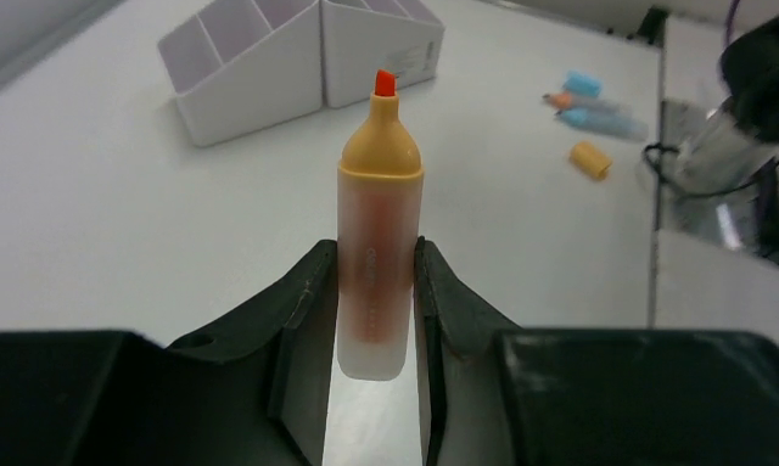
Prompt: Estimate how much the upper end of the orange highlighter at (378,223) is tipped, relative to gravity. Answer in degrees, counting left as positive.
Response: 3

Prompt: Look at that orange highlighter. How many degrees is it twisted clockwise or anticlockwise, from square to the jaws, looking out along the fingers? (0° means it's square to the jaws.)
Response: 3° clockwise

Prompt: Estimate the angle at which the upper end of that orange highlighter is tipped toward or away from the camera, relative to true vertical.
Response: 27° away

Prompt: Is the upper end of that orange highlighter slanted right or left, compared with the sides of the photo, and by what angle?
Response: 2° right

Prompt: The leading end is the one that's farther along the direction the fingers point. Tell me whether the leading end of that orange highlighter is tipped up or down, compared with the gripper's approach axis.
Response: up

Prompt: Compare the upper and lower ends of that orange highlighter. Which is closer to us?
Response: upper

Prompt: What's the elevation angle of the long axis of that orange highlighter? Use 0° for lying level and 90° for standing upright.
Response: 63°

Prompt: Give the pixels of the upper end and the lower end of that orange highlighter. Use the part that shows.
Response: (383,71) and (373,380)

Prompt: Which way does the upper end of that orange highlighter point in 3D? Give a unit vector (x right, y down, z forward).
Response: x=0.04, y=-0.87, z=-0.50

